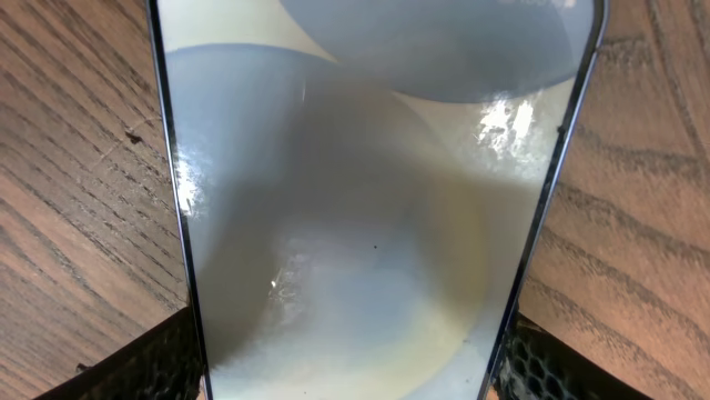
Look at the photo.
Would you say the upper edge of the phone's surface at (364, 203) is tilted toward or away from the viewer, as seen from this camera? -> Toward.
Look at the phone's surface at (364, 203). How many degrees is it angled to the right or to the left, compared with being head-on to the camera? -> 0 degrees.
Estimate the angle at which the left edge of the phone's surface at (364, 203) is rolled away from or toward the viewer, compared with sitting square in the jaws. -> 1 degree away.
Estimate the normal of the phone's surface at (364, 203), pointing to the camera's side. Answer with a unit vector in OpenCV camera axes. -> [-0.02, 0.37, -0.93]
